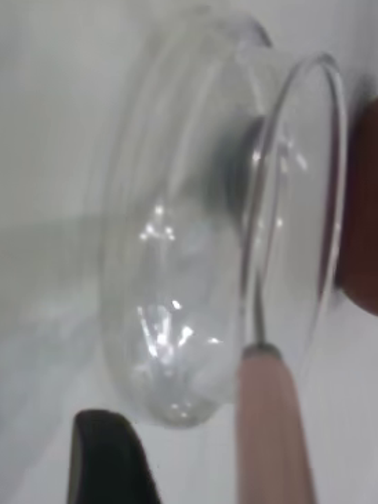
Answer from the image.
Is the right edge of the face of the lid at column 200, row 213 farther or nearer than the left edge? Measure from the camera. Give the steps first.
Normal (right, down, forward): x=0.92, y=0.15, z=-0.35
Result: farther
